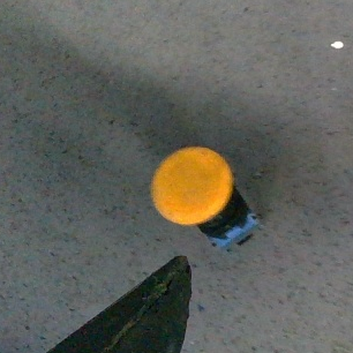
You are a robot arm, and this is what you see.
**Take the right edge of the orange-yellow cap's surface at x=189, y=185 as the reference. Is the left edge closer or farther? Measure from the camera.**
Farther.

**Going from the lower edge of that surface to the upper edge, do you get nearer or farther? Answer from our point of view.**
Farther.

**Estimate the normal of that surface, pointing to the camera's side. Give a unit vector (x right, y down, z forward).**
x=-0.34, y=-0.32, z=-0.88

